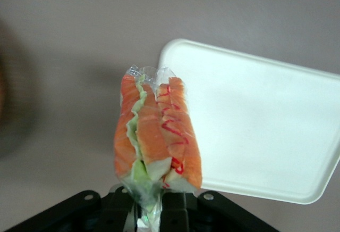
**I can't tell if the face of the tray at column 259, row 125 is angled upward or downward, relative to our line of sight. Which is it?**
Down

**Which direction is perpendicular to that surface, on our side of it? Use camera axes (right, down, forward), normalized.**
[0.02, 0.30, -0.95]

